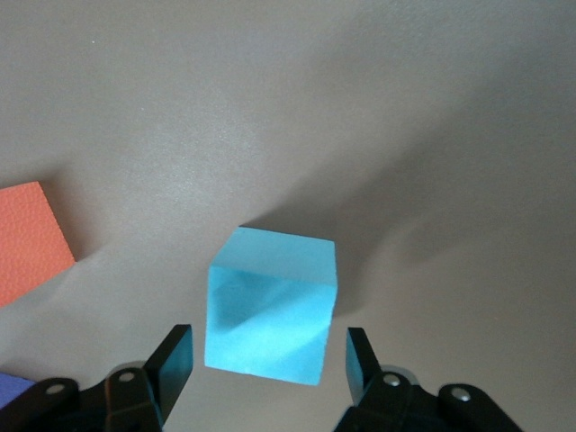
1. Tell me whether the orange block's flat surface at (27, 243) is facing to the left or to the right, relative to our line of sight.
right
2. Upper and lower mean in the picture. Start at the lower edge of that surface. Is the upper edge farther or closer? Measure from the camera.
farther
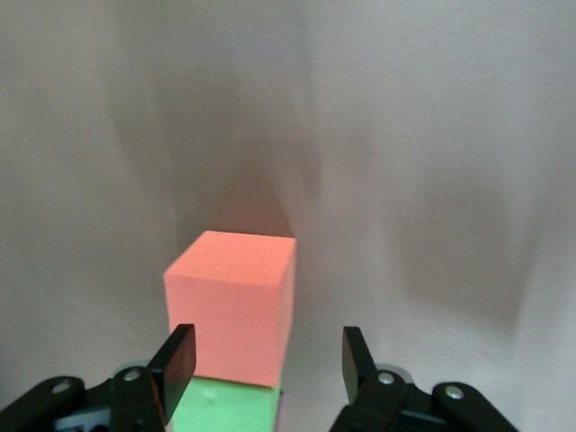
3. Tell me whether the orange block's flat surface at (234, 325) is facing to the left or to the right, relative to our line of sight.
left
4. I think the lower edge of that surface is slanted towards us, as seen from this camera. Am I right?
no
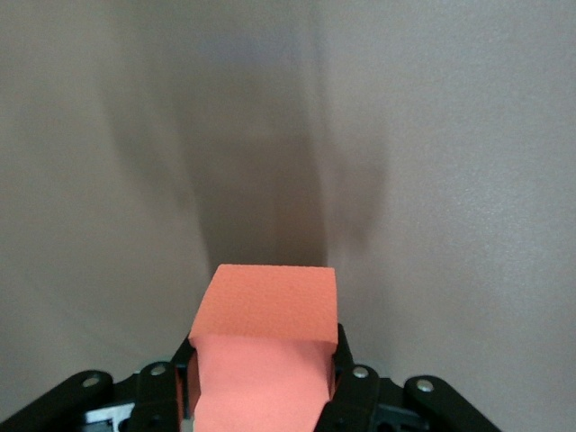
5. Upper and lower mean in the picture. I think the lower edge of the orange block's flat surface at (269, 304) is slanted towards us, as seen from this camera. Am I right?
yes
